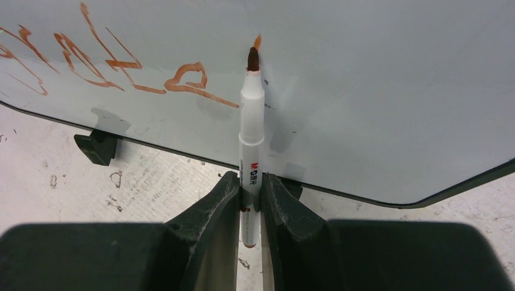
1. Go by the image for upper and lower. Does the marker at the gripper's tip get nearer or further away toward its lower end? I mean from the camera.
Further away
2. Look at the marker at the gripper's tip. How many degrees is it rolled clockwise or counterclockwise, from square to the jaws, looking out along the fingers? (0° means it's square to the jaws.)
Clockwise by 1°
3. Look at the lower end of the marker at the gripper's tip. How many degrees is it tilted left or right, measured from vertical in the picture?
Left by 1°
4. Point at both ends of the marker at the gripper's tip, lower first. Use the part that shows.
[249, 247] and [253, 35]
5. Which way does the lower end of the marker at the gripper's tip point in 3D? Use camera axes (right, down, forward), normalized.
x=-0.03, y=0.77, z=0.64
